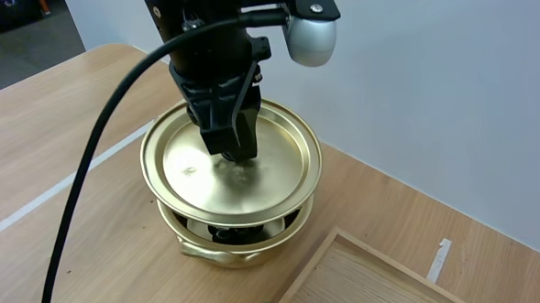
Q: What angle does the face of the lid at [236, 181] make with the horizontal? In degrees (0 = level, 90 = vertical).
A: 6 degrees
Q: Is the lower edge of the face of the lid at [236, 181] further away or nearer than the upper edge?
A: Nearer
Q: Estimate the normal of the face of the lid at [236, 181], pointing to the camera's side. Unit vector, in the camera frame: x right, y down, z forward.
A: x=0.12, y=-0.67, z=-0.73
